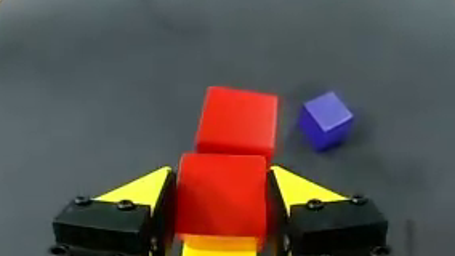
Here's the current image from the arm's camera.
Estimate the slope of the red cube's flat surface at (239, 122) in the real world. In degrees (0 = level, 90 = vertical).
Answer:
5 degrees.
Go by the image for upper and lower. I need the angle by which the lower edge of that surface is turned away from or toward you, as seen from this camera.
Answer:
Toward me by 31 degrees.
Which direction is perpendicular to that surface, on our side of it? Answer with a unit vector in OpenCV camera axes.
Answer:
(-0.01, -0.50, -0.87)
